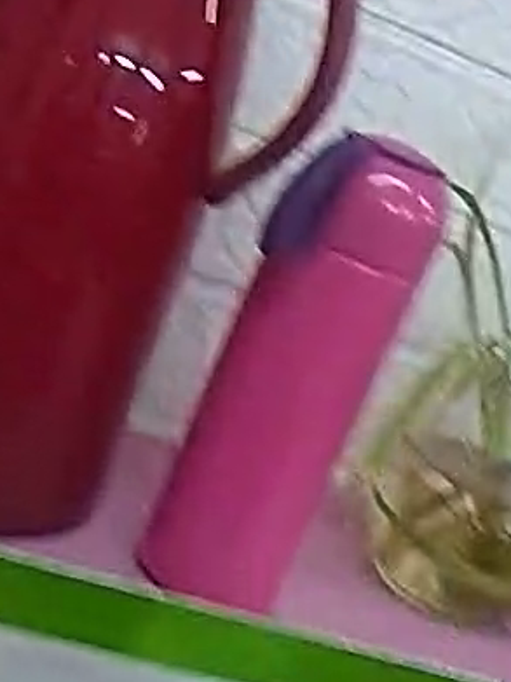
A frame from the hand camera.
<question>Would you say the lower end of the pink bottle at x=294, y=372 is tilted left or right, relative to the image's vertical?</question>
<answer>left</answer>
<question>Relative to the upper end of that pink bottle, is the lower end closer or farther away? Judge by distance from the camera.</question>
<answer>farther away</answer>
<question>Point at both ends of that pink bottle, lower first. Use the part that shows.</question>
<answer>x=201, y=605 and x=393, y=142</answer>
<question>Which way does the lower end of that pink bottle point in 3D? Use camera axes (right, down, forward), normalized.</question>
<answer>(-0.35, 0.90, 0.27)</answer>
